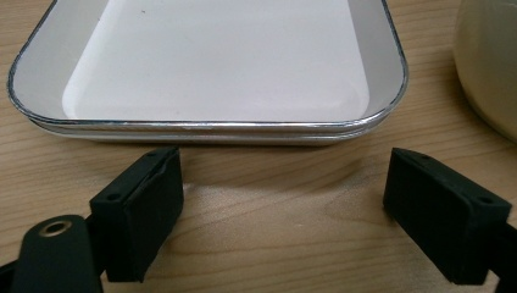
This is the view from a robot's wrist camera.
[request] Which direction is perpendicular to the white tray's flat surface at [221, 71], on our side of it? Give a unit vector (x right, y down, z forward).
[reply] (-0.01, -0.46, -0.89)
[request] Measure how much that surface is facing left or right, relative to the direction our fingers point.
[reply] 0 deg
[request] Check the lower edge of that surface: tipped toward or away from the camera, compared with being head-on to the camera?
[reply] toward the camera
